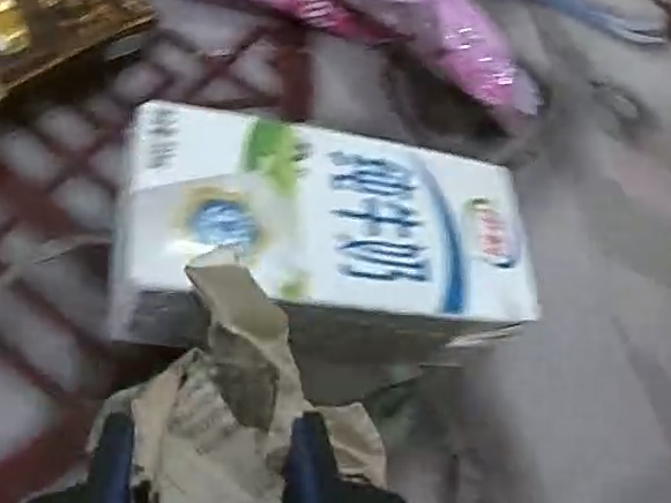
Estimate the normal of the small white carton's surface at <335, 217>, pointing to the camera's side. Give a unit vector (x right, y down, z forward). [0.39, -0.44, -0.81]
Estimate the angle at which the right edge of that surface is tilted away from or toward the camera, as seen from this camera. Away by 26°.
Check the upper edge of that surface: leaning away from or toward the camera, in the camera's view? Away.
